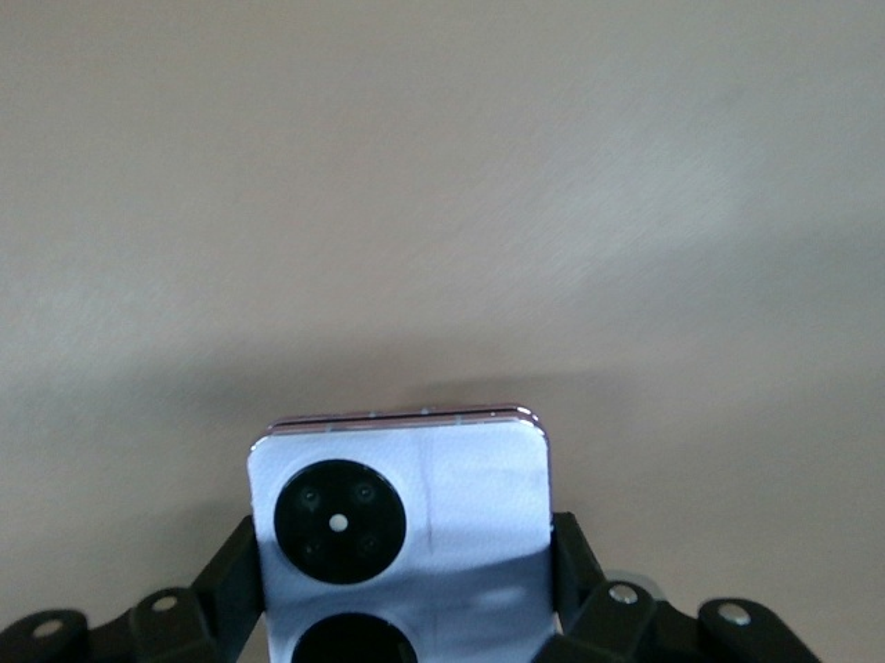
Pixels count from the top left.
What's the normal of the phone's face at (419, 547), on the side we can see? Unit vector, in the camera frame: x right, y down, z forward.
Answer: x=0.04, y=0.11, z=-0.99
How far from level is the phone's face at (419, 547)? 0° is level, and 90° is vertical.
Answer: 5°.
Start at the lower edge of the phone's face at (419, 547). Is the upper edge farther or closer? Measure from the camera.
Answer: Closer.
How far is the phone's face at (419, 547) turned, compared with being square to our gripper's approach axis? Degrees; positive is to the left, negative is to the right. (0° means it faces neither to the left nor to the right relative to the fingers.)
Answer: -2
